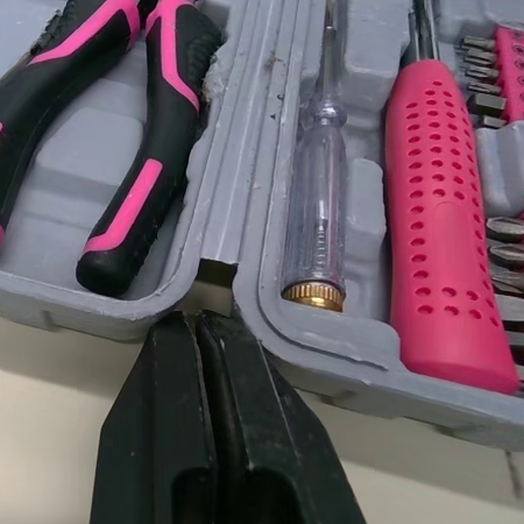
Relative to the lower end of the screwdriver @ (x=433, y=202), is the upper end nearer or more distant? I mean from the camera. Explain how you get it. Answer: Ends: upper (x=413, y=0); lower (x=452, y=391)
Axis, lower to upper (right, down, forward): [0.10, -0.83, 0.55]
Result: More distant
